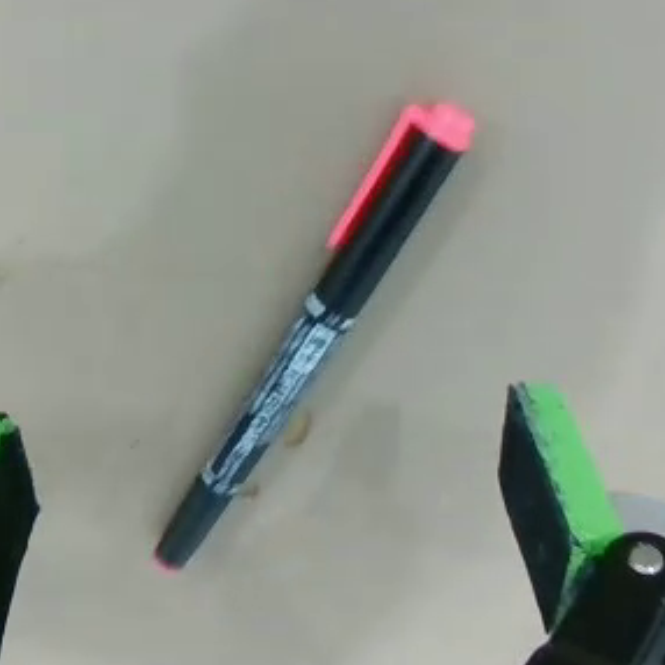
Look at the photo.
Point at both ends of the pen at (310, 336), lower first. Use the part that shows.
(165, 567) and (447, 101)
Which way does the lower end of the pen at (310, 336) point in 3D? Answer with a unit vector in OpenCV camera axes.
[-0.48, 0.77, 0.42]
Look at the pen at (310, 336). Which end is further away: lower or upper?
the lower end
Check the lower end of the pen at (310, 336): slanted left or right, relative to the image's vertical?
left
